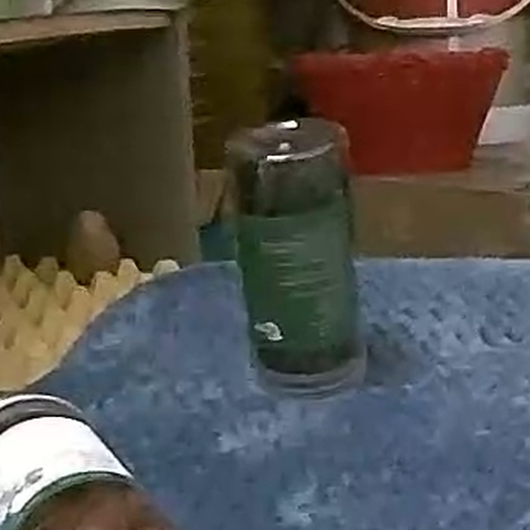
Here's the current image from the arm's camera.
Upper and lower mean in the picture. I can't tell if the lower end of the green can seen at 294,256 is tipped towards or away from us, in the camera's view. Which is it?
Away.
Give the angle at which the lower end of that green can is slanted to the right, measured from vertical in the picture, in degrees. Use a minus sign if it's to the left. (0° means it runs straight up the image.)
7
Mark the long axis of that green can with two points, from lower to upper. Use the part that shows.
312,390 and 278,122
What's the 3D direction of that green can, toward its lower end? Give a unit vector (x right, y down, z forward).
x=0.14, y=0.91, z=0.39
